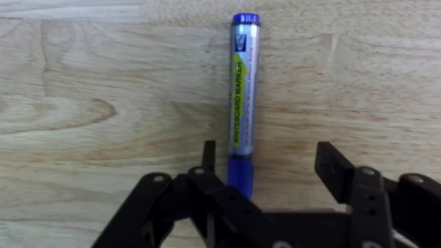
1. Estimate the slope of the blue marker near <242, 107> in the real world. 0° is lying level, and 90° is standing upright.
1°
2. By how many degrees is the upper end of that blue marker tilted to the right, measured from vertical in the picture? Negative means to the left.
2
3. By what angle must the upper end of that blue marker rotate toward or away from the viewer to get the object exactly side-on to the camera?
turn it away from the viewer by 11°
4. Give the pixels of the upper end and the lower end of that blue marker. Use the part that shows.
<245, 13> and <238, 197>
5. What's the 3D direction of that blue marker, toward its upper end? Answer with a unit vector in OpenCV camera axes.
(0.02, -0.97, -0.23)
